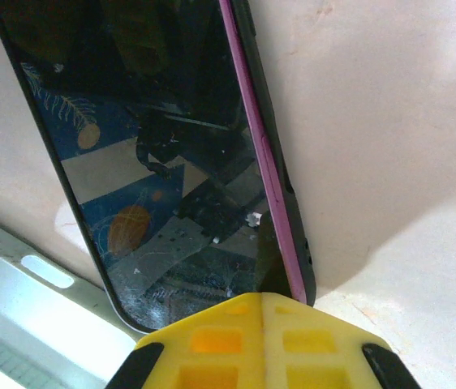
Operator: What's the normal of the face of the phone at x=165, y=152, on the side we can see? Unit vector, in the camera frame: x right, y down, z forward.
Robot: x=-0.37, y=0.35, z=-0.86
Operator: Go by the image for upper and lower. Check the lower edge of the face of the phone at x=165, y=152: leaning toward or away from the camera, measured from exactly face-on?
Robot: Away
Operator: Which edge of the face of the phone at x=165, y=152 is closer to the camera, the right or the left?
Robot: Right
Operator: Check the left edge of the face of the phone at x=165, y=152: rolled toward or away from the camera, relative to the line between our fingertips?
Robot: Away
